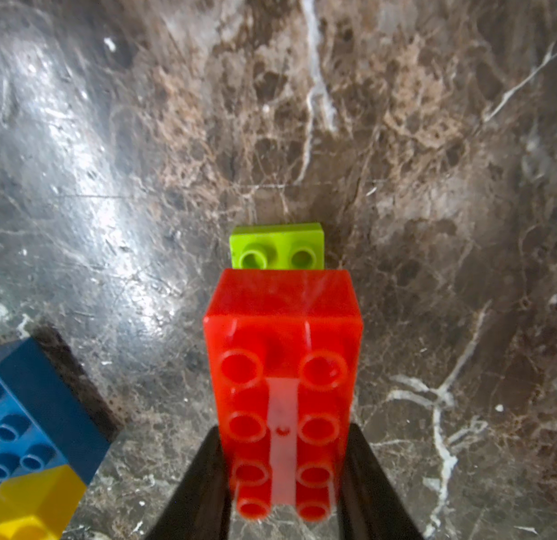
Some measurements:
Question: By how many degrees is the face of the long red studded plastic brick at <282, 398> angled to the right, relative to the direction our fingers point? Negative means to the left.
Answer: -1

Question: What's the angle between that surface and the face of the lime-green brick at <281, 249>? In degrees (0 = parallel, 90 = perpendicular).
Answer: 2°

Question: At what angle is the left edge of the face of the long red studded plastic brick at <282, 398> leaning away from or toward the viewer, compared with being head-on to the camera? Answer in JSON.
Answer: {"direction": "away", "degrees": 2}

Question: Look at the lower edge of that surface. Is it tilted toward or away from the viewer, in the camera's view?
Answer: away

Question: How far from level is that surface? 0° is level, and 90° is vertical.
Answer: 3°

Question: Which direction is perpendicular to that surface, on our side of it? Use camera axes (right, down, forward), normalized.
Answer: [-0.04, 0.43, -0.90]

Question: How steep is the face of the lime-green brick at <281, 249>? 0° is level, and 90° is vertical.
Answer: 1°

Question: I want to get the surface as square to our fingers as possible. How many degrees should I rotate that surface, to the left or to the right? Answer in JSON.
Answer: {"turn": "none", "degrees": 0}

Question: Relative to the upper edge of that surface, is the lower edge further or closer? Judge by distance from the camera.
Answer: further

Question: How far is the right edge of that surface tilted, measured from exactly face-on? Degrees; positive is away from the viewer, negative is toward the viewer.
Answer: -1

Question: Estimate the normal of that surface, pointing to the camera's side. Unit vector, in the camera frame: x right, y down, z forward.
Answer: [-0.03, 0.41, -0.91]

